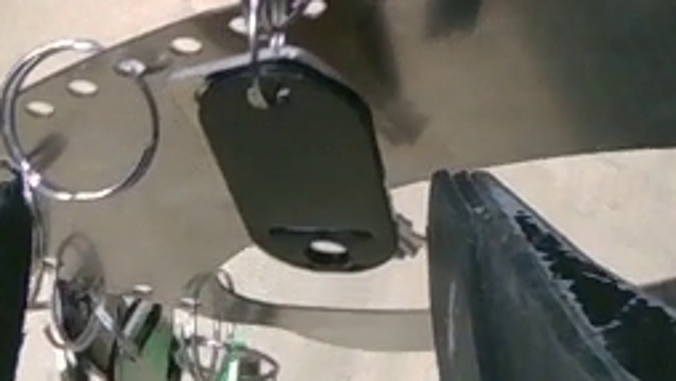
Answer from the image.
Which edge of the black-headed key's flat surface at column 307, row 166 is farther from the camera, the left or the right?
the left edge

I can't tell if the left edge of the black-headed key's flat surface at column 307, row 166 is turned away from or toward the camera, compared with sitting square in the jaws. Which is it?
away

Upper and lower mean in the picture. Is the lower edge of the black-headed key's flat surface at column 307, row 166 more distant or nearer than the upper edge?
more distant

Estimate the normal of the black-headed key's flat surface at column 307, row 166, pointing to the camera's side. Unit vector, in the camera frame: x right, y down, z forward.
(-0.15, 0.68, -0.71)

